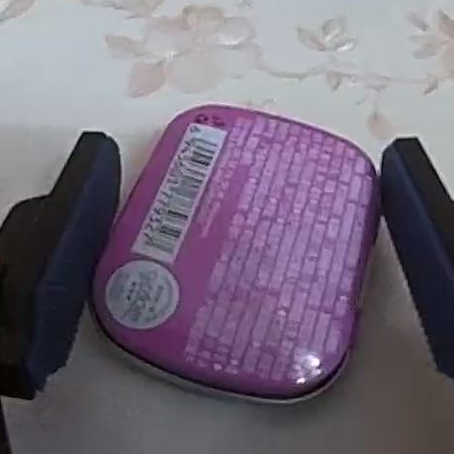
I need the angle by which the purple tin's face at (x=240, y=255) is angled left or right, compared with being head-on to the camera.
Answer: 3 deg right.
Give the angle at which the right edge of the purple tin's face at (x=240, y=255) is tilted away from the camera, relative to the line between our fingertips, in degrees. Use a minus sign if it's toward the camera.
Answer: 3
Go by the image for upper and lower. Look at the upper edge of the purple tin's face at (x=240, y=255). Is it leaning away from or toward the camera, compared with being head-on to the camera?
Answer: Away.
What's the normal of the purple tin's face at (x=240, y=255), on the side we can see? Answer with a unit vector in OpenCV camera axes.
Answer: x=0.03, y=-0.40, z=-0.91
